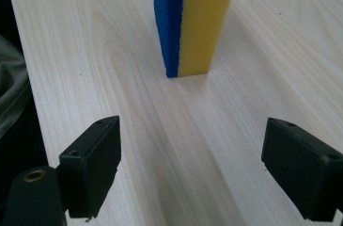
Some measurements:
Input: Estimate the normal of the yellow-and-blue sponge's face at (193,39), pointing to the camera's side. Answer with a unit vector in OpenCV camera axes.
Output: x=0.14, y=0.92, z=-0.36
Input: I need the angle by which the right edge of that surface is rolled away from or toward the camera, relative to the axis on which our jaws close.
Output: away by 8°
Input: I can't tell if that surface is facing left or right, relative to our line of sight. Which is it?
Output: right
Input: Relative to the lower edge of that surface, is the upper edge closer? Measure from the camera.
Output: yep
